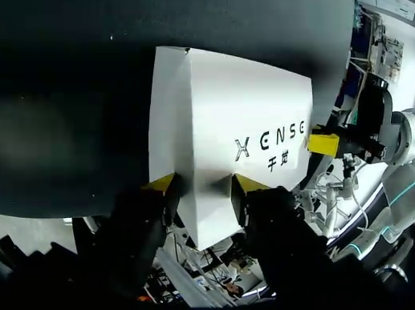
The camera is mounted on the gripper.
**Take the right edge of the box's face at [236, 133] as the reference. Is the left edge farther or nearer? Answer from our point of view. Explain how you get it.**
Normal (right, down, forward): [0.59, 0.24, -0.77]
Result: nearer

